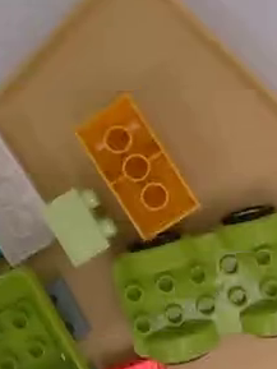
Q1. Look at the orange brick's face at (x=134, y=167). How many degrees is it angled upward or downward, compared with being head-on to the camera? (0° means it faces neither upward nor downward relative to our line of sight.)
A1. Upward by 2 degrees

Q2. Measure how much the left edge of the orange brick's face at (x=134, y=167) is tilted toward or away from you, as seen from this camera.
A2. Away from me by 6 degrees

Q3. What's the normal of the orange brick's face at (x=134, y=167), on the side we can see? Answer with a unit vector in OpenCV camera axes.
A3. (-0.11, 0.00, -0.99)

